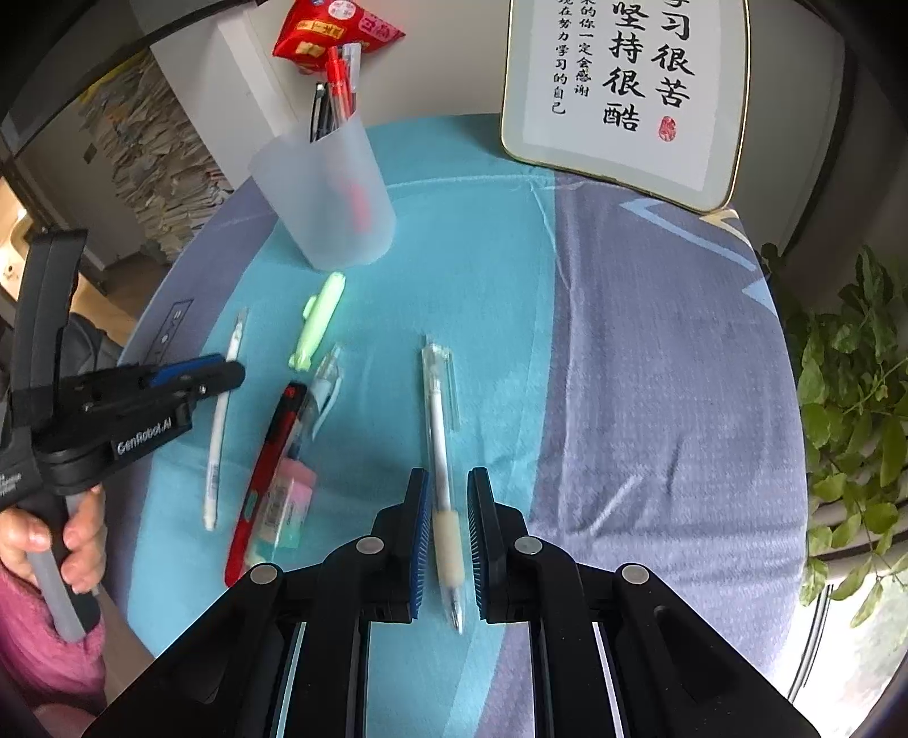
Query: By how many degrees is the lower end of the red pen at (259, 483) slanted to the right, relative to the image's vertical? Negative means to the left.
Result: -20
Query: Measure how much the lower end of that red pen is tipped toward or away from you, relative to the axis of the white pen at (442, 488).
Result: Away from me by 17 deg.
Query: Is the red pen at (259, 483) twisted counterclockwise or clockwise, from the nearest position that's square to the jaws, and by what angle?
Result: Clockwise by 21 deg.
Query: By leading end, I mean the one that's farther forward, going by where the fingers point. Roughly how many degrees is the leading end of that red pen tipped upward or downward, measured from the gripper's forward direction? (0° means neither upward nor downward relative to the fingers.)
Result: Upward by 51 deg.
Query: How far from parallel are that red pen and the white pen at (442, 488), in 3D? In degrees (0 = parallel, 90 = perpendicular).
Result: 23 deg.
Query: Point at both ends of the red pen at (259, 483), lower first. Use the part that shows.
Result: (228, 586) and (301, 383)
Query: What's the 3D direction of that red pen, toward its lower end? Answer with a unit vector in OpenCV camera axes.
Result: x=-0.28, y=0.86, z=-0.44
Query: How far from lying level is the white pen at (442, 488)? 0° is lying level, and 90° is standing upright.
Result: 2 deg.
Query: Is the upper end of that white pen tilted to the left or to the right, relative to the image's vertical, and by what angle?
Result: To the left by 5 deg.
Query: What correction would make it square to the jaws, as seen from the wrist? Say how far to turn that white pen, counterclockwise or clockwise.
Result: Turn it clockwise by 8 deg.
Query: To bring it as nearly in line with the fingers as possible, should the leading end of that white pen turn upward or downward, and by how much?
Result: Turn it downward by 45 deg.
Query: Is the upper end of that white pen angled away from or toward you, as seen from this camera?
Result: Away from me.
